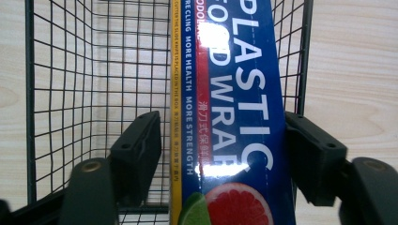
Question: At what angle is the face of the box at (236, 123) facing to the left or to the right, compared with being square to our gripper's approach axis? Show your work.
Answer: Normal (right, down, forward): x=0.16, y=-0.22, z=-0.96
Fingers: x=0.00, y=-0.30, z=0.95
Result: 10° right

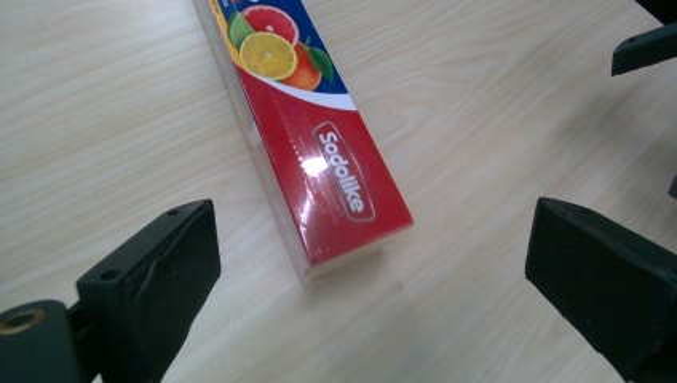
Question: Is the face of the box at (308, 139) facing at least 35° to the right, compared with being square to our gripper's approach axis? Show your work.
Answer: Normal (right, down, forward): x=0.18, y=-0.35, z=-0.92
Fingers: x=0.00, y=-0.30, z=0.95
Result: no

